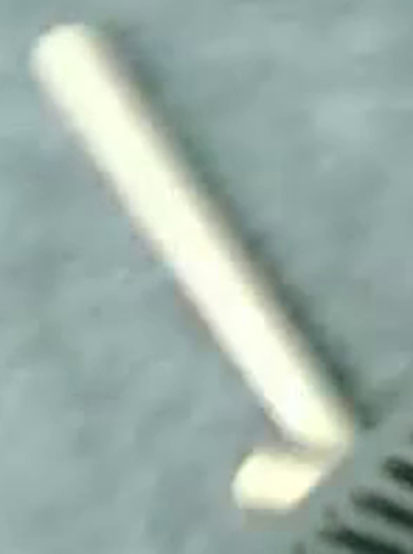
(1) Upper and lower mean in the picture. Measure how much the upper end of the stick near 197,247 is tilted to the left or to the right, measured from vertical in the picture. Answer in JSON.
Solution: {"direction": "left", "degrees": 33}
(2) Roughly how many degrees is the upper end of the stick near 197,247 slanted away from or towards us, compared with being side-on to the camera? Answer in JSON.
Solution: {"direction": "away", "degrees": 9}
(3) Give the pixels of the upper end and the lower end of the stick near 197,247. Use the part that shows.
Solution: 56,29 and 330,453
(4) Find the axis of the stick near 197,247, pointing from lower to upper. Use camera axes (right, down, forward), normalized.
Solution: [-0.51, -0.85, 0.13]
